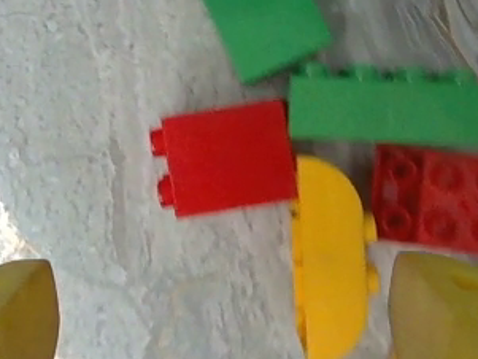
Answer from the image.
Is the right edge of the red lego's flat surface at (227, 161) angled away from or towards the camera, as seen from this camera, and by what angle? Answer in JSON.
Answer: {"direction": "towards", "degrees": 1}
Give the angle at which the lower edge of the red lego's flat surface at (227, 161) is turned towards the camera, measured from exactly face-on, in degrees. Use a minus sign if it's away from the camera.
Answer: -5
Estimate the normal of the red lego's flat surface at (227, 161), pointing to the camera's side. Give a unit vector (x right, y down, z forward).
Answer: x=0.01, y=0.12, z=-0.99
